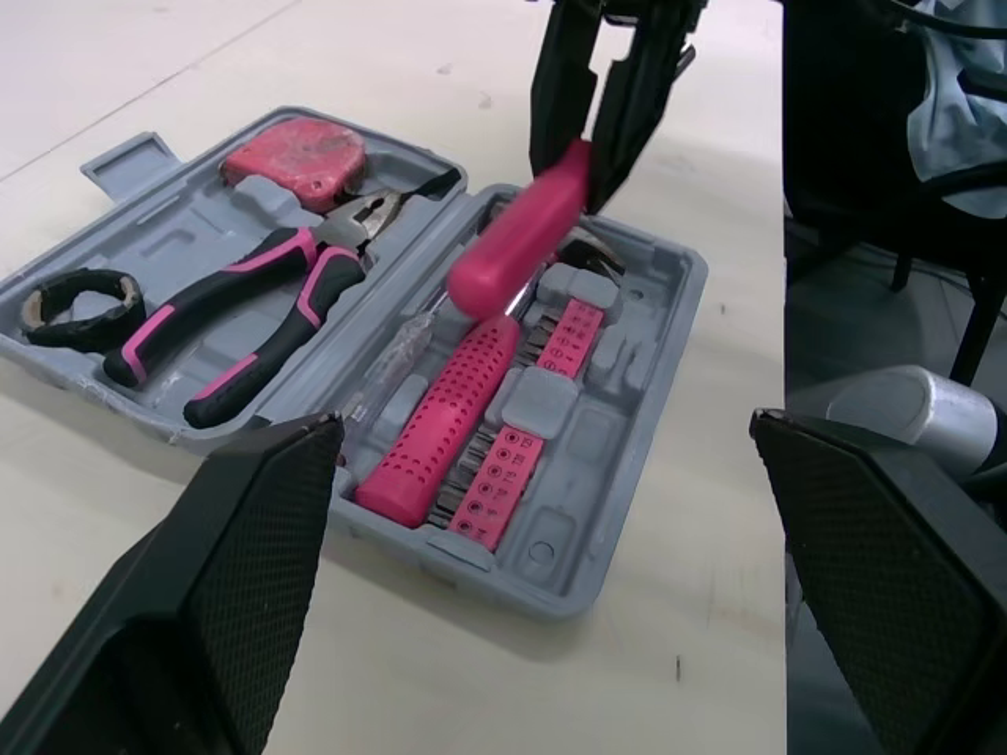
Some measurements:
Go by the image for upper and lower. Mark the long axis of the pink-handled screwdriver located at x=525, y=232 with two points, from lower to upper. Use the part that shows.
x=458, y=310 and x=596, y=149
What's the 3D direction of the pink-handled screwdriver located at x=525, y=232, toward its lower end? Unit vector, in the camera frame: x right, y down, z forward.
x=-0.49, y=0.68, z=-0.54
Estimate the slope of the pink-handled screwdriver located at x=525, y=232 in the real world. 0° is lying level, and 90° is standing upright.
4 degrees
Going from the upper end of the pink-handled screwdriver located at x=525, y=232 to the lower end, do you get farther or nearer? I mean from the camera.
nearer
